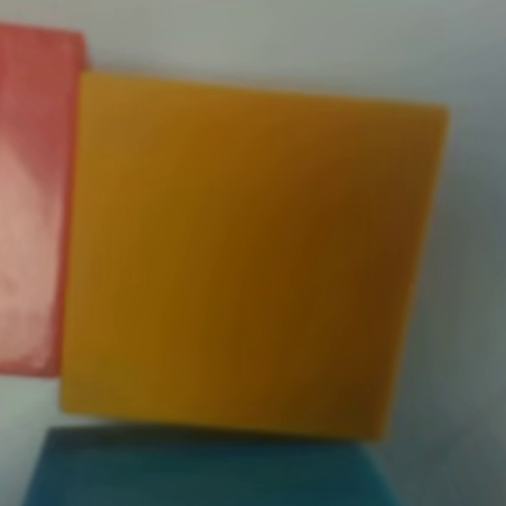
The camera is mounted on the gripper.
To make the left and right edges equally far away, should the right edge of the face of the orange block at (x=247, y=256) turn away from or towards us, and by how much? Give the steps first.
Normal (right, down, forward): x=0.13, y=0.02, z=-0.99
Result: turn it 7° towards us
